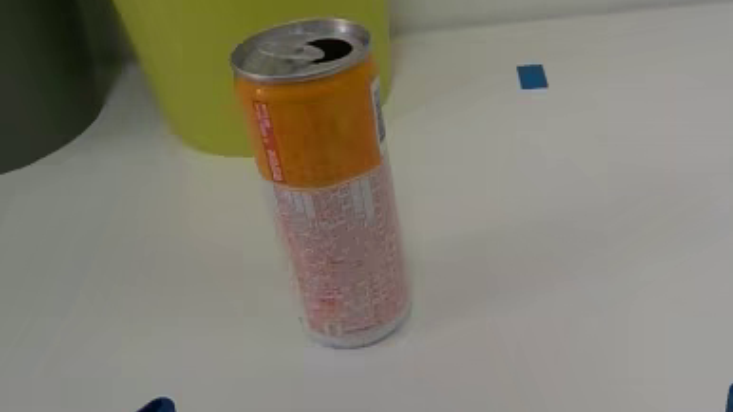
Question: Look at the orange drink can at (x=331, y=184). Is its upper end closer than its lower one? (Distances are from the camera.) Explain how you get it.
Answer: Ends: upper (x=295, y=22); lower (x=366, y=343)
Axis, lower to upper (right, down, forward): (-0.16, -0.81, -0.56)
Result: yes

